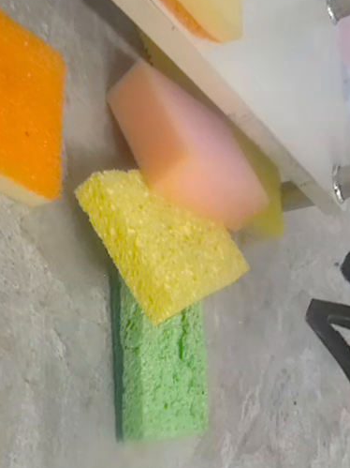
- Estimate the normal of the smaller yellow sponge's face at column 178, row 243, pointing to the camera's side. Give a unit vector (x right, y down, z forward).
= (0.74, -0.53, -0.41)
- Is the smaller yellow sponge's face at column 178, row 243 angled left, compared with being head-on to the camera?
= no
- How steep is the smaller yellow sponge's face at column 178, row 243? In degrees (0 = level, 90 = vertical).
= 23 deg
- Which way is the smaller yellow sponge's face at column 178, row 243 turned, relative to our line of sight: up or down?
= up
